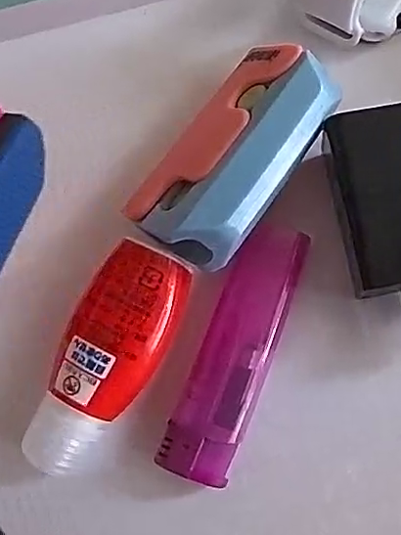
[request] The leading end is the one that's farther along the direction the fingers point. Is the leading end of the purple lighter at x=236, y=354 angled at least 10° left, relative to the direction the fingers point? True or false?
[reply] false
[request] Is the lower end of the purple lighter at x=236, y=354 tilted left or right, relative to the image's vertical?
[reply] left
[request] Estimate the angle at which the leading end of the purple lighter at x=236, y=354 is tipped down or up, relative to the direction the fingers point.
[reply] up by 34°
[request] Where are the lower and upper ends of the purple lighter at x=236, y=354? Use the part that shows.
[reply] x=185, y=478 and x=283, y=226
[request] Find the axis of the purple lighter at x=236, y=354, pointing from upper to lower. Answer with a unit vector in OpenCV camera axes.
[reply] x=-0.36, y=0.92, z=-0.15
